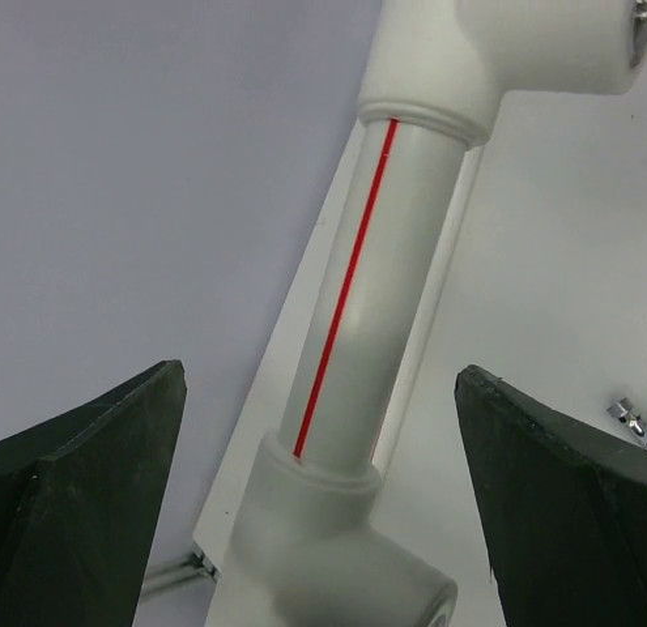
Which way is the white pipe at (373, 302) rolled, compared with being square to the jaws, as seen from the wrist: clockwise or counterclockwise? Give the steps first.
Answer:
Ends: upper (426, 128); lower (322, 470)
Axis, lower to upper (right, down, forward): x=0.28, y=-0.95, z=-0.13
Fingers: x=0.00, y=-0.76, z=0.65
Result: clockwise
